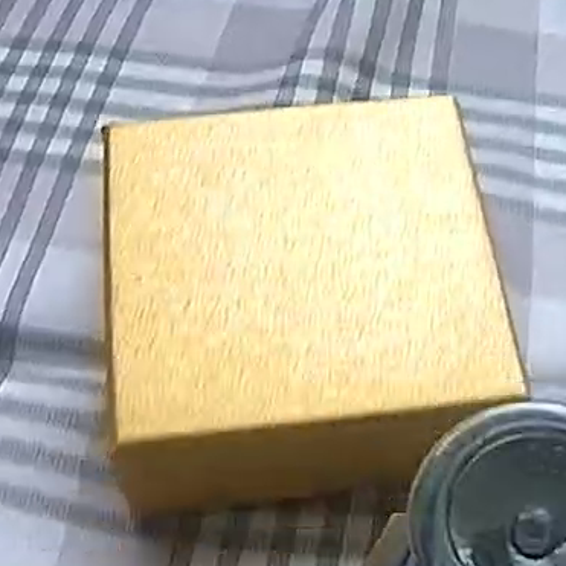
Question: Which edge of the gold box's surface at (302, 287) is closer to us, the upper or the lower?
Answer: Lower

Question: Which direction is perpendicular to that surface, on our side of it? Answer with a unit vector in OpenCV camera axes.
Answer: [-0.02, -0.54, -0.84]

